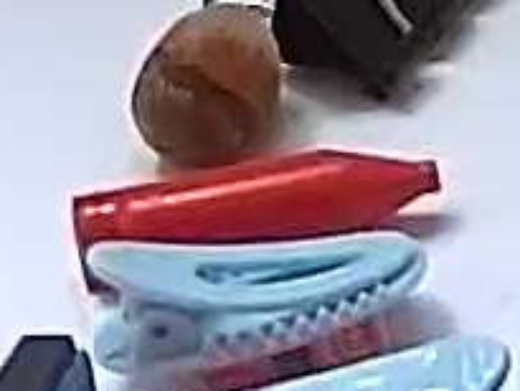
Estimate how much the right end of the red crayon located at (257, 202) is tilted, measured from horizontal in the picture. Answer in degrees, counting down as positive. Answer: -6
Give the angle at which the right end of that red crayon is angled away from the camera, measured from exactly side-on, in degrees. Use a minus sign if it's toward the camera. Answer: -2
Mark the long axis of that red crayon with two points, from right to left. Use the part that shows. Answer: (441, 181) and (72, 221)
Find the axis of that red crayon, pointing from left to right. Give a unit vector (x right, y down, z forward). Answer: [0.99, -0.11, -0.04]
